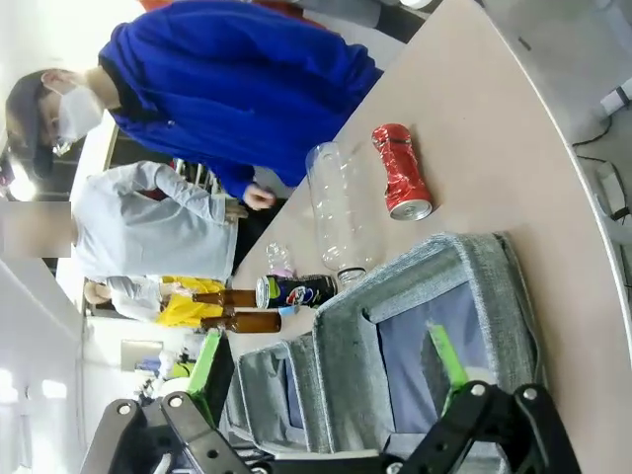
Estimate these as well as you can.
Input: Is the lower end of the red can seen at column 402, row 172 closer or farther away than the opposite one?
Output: closer
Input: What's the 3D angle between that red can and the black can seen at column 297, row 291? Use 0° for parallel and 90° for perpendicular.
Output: 86°
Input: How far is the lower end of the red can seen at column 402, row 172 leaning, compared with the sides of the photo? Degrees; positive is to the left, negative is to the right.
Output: -14
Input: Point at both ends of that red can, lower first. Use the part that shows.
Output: column 414, row 221 and column 389, row 123
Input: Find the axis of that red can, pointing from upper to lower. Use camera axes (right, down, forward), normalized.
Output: x=0.10, y=0.91, z=-0.40
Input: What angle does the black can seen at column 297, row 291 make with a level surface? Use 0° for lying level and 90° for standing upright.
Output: 84°
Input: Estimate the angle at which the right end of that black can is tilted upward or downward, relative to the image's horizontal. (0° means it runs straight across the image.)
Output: upward by 4°
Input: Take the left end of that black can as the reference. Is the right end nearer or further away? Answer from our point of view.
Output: further away
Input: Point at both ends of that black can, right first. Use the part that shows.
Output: column 337, row 288 and column 256, row 293
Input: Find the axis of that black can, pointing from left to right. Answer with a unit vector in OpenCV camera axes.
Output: x=0.92, y=0.00, z=0.40
